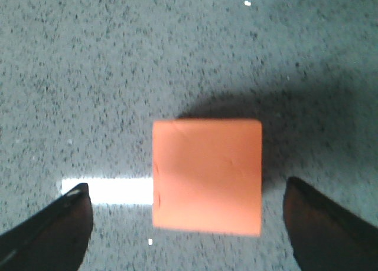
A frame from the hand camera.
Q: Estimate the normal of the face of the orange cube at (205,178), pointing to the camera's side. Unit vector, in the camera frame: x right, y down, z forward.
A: (-0.16, 0.03, -0.99)
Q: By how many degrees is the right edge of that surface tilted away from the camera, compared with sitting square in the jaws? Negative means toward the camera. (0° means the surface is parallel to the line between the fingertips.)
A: -9
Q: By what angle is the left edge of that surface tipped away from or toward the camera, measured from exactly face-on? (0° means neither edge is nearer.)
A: Away by 6 deg.
